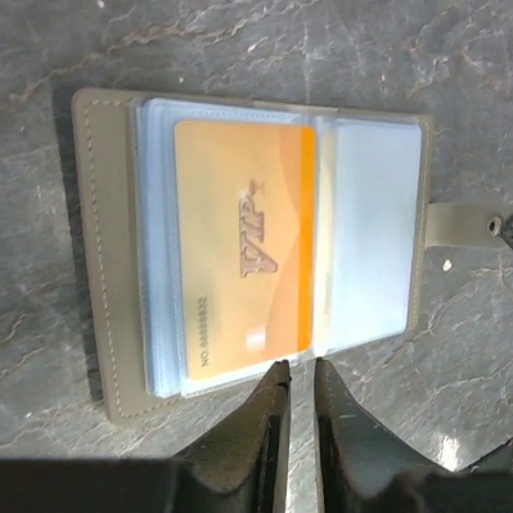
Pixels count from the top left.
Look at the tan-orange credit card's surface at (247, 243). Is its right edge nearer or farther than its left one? farther
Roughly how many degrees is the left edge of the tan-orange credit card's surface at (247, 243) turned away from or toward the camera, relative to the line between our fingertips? 37° toward the camera
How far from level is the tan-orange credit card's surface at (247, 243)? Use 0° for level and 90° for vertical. 1°
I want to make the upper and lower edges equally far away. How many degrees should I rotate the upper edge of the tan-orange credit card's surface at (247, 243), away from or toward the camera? turn it 10° away from the camera
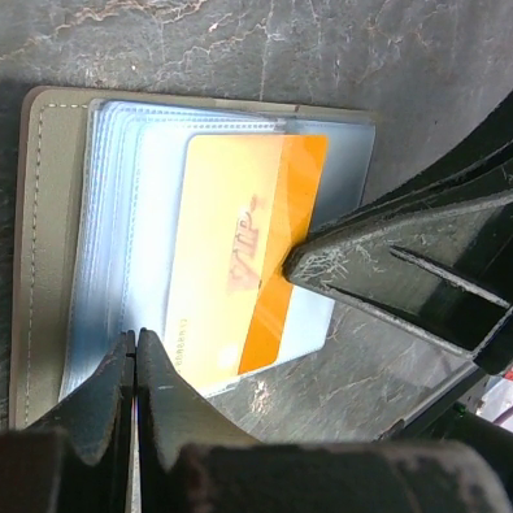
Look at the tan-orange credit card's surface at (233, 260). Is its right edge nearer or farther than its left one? farther
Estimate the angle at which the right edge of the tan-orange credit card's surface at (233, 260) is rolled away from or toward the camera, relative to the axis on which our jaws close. 34° away from the camera
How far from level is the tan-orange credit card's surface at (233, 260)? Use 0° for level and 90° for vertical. 5°
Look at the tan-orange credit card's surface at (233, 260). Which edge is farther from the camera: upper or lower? the lower edge
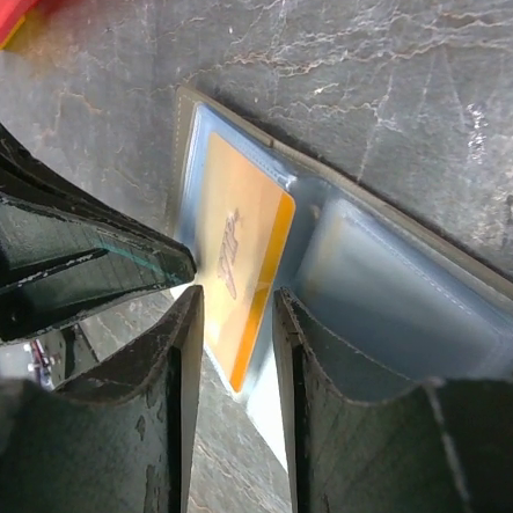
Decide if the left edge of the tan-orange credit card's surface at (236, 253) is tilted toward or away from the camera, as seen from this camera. away from the camera
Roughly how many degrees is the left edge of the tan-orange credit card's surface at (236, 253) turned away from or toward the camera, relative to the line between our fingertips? 57° away from the camera
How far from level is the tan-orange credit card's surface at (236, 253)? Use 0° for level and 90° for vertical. 4°
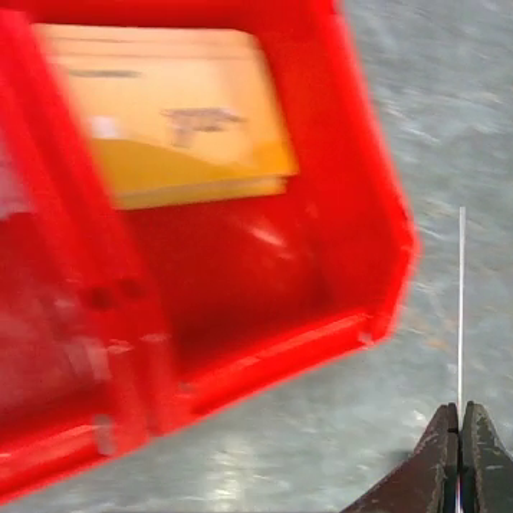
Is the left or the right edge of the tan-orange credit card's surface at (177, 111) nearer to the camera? the left edge
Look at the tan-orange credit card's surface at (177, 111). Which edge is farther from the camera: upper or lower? the upper edge
